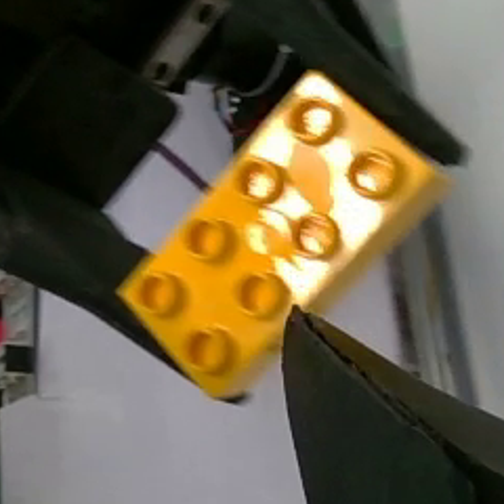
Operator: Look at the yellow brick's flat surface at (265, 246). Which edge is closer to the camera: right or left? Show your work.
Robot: Normal (right, down, forward): [-0.38, -0.07, -0.92]
Result: The right edge
